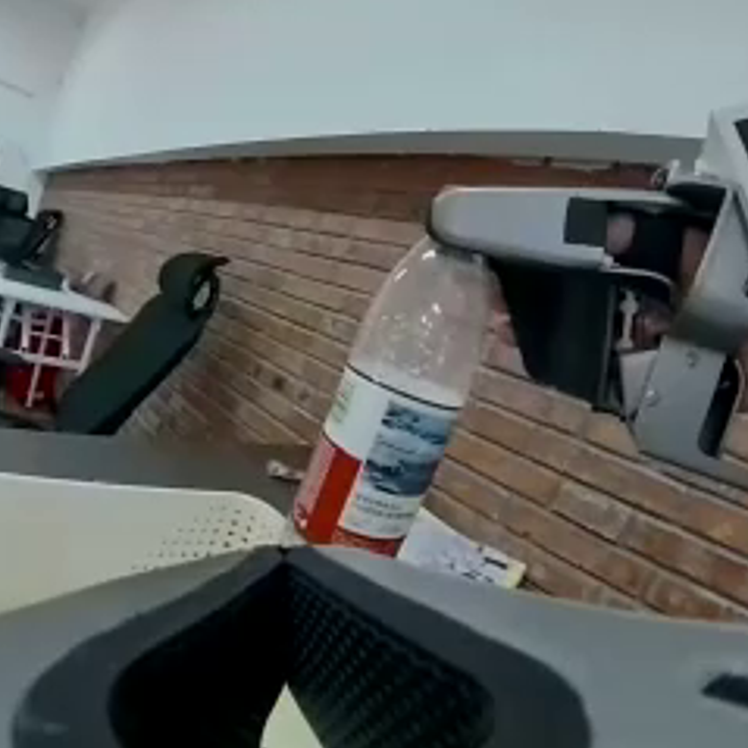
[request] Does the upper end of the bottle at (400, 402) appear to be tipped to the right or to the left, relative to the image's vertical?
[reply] To the right.
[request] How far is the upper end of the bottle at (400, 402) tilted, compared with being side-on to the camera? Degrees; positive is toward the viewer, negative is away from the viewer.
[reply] 8
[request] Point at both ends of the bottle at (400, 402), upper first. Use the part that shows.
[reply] (460, 250) and (333, 552)
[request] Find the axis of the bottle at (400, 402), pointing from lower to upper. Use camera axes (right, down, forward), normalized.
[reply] (0.38, -0.92, -0.10)
